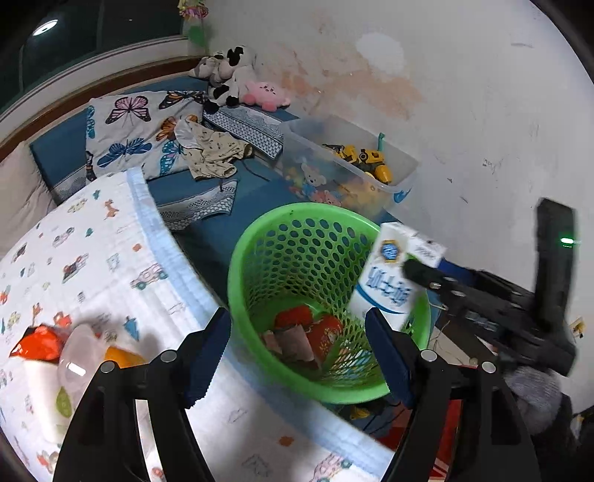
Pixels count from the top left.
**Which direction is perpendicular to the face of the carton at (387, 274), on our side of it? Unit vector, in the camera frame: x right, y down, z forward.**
[-0.70, 0.13, -0.70]

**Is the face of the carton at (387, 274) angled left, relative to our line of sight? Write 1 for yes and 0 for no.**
1

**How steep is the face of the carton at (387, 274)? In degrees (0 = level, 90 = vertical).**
70 degrees

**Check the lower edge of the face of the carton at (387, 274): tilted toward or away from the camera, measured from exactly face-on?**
Away from the camera

